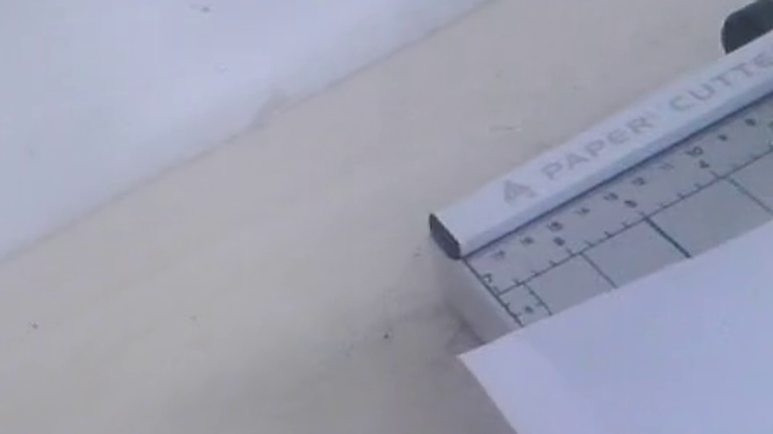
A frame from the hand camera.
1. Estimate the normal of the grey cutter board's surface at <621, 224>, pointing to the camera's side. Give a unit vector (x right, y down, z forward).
x=-0.14, y=-0.64, z=-0.76
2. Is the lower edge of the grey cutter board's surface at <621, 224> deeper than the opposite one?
No.
